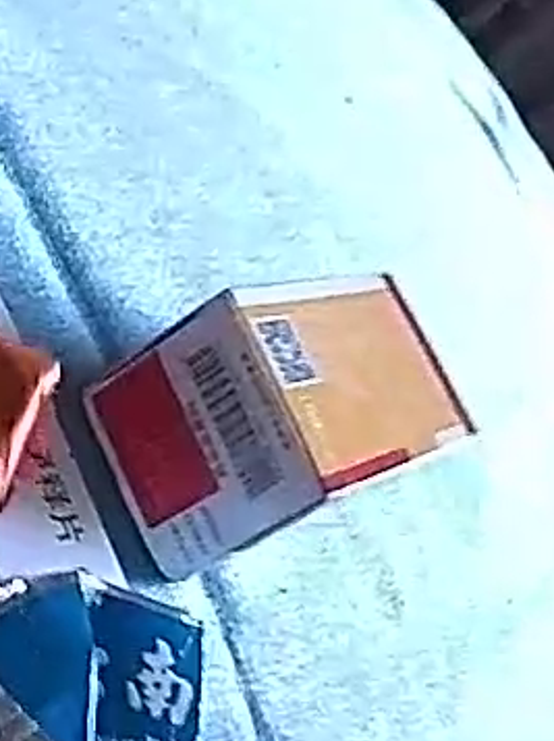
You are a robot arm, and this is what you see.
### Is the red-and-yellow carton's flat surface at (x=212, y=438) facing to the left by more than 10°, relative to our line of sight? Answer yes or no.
yes

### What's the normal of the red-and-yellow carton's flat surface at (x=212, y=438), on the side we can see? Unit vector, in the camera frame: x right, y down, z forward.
x=-0.46, y=0.07, z=-0.89

